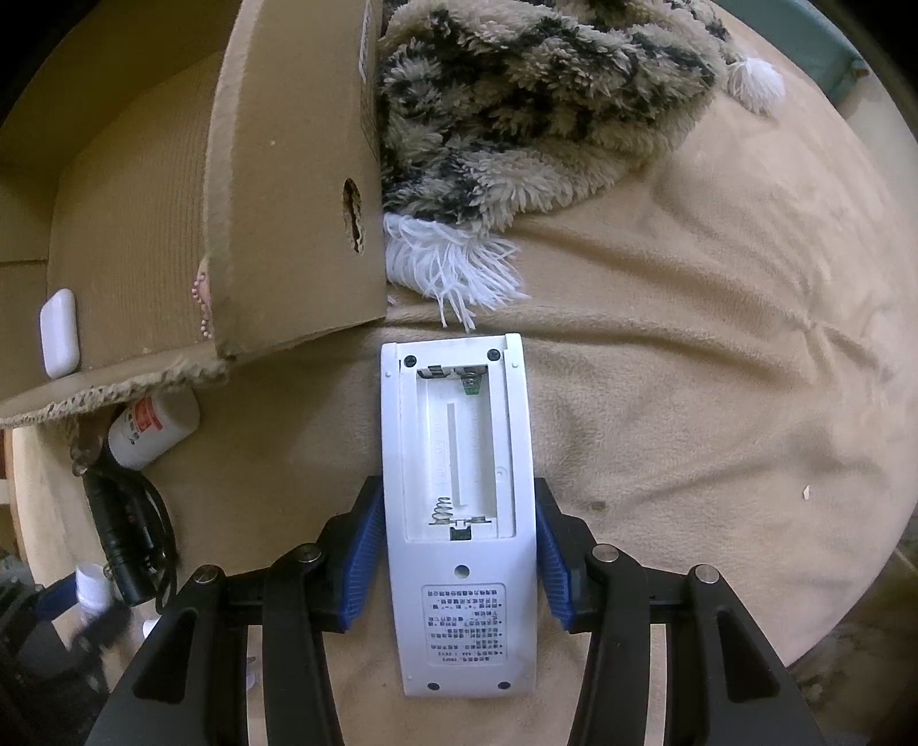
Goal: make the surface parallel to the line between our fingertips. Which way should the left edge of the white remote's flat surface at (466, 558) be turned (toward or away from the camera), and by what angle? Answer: Turn it 5 degrees toward the camera.
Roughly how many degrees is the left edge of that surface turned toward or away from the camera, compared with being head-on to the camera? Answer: 3 degrees away from the camera.
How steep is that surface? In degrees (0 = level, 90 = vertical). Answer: 7 degrees.
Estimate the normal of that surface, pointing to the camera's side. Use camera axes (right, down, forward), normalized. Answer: (-0.08, -0.27, -0.96)
